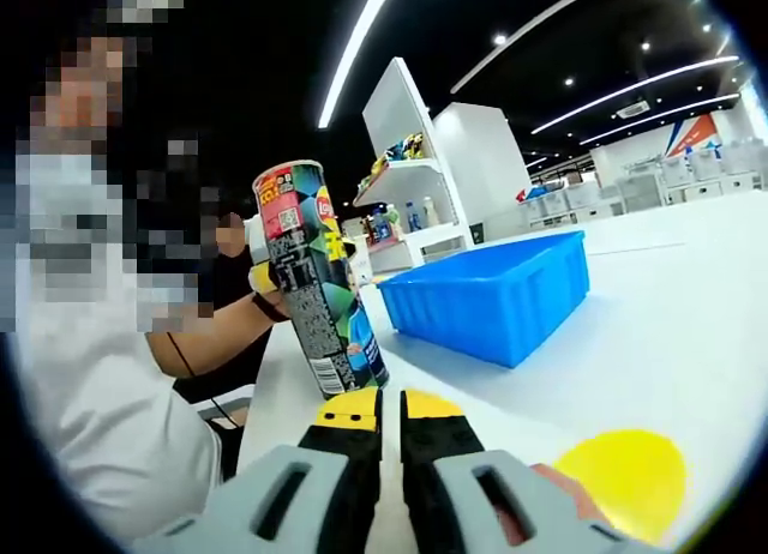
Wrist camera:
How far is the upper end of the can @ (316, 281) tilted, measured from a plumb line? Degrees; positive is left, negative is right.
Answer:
-1
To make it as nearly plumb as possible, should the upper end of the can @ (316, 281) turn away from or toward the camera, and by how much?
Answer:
0 degrees
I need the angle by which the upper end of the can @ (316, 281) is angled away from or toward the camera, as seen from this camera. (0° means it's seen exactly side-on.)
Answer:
Toward the camera by 1 degree
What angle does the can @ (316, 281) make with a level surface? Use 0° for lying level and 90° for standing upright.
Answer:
89 degrees
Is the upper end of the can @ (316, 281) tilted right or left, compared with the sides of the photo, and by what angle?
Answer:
Left by 17 degrees
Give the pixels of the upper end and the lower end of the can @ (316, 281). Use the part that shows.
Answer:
(286, 163) and (358, 395)
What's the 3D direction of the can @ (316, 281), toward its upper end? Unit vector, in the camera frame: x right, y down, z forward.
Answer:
x=-0.29, y=-0.95, z=-0.08
